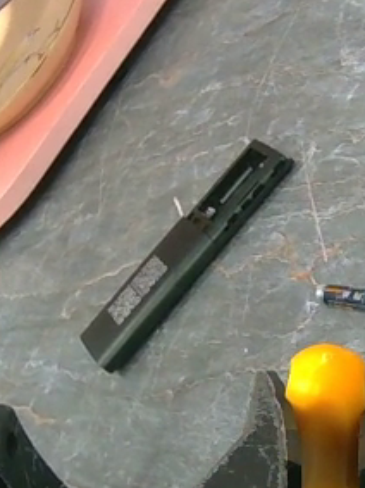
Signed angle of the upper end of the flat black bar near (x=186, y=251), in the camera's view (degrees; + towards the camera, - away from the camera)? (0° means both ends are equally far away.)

-1

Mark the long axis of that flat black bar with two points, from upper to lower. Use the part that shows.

(x=278, y=147) and (x=91, y=359)

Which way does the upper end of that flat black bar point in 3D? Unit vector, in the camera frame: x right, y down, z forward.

(0.66, -0.75, 0.03)

